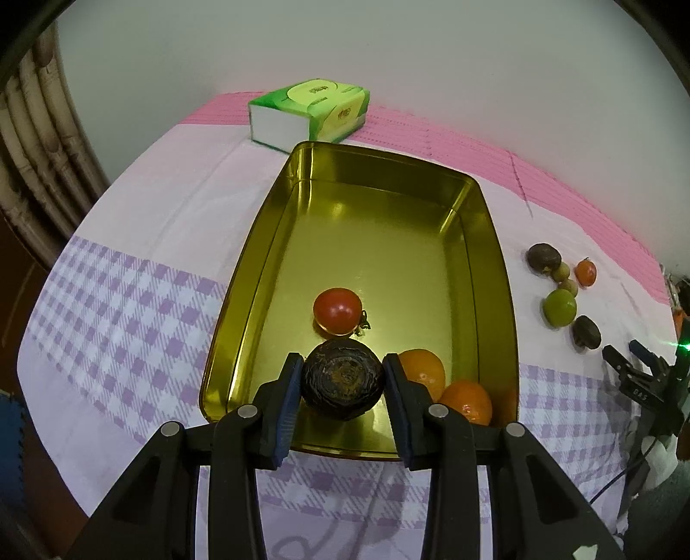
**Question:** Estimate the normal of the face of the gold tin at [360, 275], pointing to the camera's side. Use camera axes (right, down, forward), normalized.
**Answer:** [0.12, -0.49, -0.86]

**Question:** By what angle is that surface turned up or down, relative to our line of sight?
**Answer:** 31° up

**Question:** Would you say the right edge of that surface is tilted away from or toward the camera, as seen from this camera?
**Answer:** away

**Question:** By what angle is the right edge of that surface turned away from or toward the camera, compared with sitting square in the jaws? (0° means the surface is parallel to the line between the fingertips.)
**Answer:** 5° away

